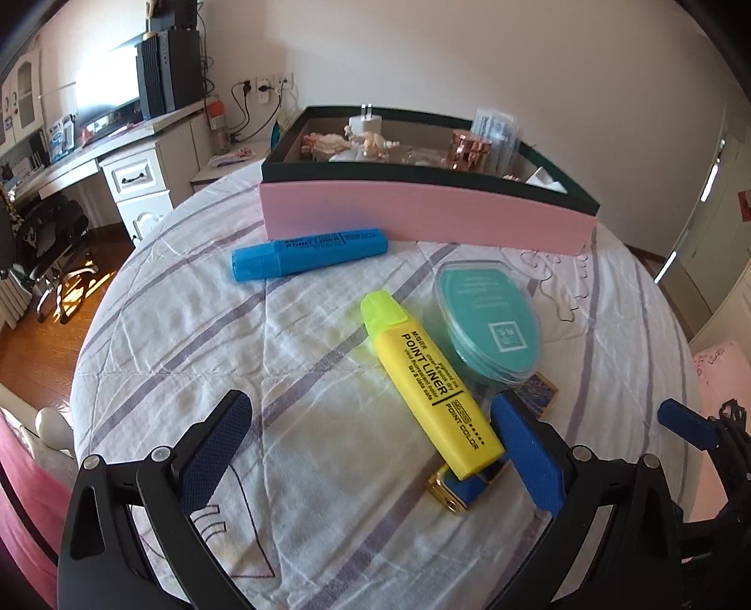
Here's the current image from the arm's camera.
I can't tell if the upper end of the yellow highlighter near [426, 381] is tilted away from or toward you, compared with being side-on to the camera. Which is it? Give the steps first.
Ends: upper [371, 292]; lower [480, 470]
Axis, lower to upper (right, down, forward): (-0.40, -0.66, 0.64)
Result: Away.
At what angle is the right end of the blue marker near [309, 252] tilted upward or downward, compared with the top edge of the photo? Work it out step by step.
Ends: right [387, 240]; left [232, 268]
Result: 10° up.
